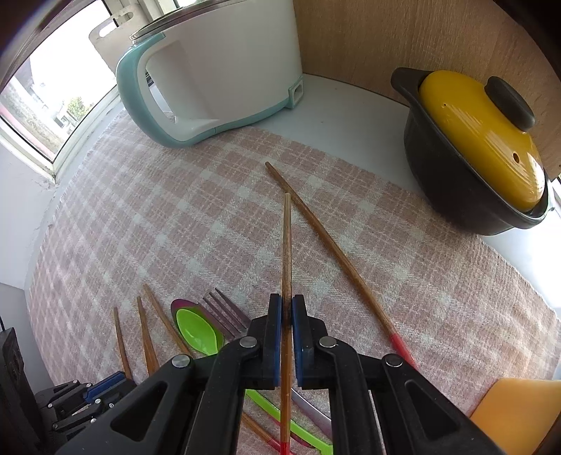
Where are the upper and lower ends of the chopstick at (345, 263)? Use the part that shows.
(266, 162) and (415, 369)

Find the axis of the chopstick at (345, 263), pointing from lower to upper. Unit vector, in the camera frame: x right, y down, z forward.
[-0.53, -0.76, 0.37]

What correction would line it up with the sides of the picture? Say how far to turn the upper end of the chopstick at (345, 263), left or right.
Turn it right by 36°

